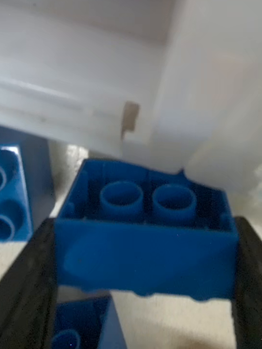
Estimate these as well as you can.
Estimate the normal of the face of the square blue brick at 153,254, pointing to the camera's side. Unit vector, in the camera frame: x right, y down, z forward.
(-0.09, 0.45, -0.89)
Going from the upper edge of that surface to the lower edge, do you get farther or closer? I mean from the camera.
farther
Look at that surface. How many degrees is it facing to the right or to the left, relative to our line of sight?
to the left by 2°
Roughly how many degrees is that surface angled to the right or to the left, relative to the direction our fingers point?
to the left by 4°
